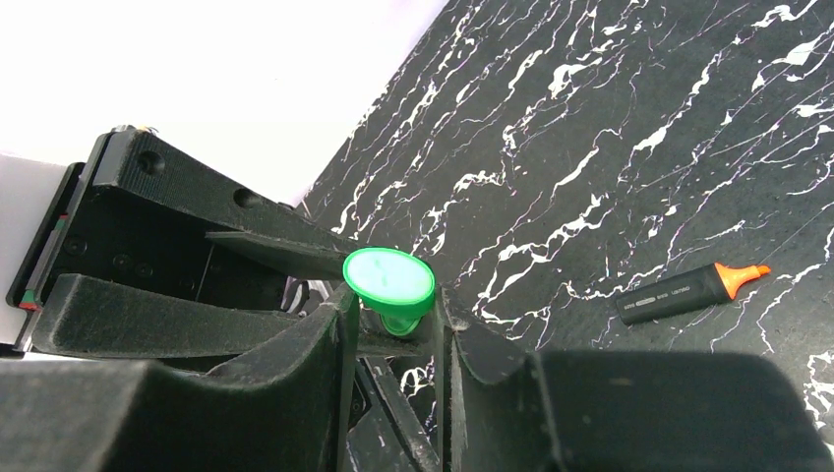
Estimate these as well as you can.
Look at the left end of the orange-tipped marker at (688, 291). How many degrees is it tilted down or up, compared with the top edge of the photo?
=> Down by 16°
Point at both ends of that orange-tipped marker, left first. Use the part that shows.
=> (618, 311) and (769, 268)
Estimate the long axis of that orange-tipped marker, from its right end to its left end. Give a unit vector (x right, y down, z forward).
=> x=-0.74, y=0.38, z=0.55
